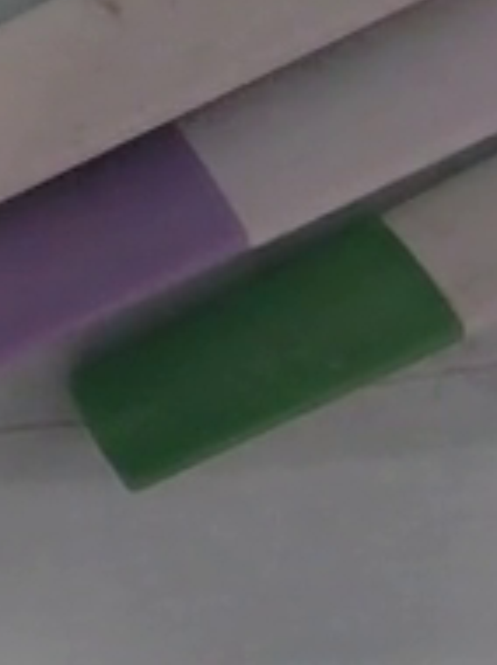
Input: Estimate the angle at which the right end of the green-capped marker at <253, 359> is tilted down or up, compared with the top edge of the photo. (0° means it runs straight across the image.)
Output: up by 27°
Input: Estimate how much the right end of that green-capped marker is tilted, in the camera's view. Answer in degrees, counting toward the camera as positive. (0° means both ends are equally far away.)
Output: 0
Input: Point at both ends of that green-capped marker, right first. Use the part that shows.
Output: <426, 272> and <94, 438>
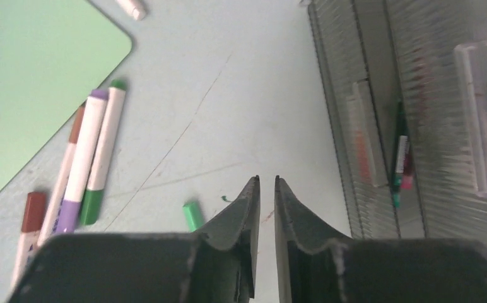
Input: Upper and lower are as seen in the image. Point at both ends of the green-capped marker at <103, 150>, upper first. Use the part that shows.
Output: <120, 80> and <86, 224>
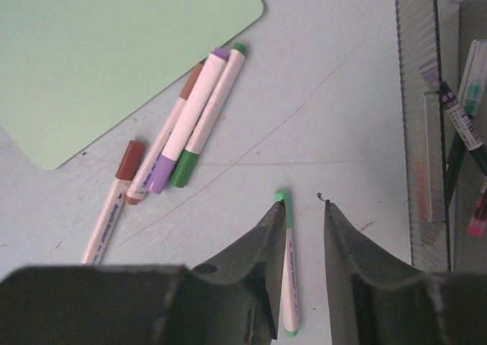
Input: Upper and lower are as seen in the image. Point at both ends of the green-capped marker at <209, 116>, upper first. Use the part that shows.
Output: <243, 45> and <175, 186>
